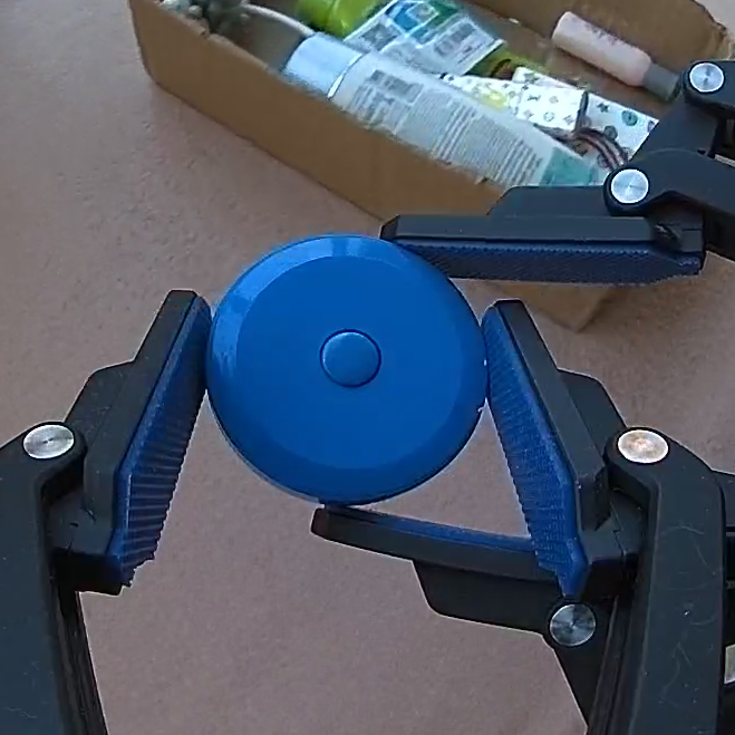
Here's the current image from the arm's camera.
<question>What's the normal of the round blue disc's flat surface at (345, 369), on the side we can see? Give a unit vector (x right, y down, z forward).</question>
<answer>(0.10, -0.20, -0.98)</answer>
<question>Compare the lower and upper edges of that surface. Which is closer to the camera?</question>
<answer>Lower.</answer>
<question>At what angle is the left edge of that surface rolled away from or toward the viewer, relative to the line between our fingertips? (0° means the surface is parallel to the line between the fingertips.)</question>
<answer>3° toward.</answer>
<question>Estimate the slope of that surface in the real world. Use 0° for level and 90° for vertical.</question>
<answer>11°.</answer>
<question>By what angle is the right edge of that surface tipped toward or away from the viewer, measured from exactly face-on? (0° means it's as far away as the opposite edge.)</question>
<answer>4° away.</answer>
